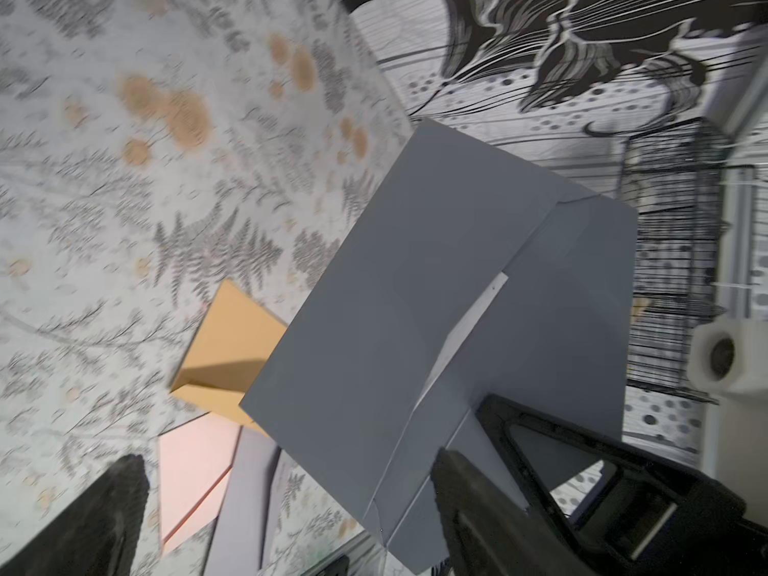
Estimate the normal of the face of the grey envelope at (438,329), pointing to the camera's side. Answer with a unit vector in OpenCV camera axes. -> (0.02, -0.17, -0.99)
